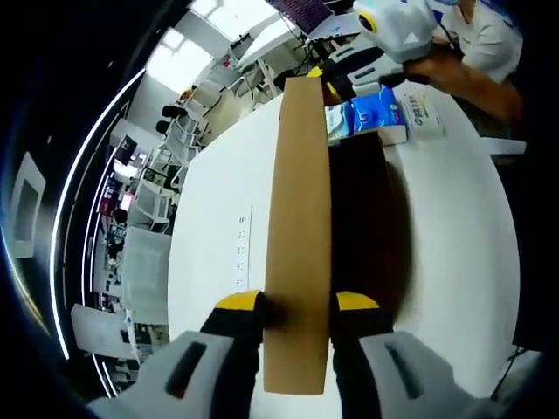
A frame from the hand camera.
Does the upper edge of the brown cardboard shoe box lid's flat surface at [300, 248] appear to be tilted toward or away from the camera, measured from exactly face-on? away
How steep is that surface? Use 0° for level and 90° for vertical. 27°
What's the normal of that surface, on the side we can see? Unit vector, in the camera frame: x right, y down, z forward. x=-0.19, y=-0.35, z=-0.92
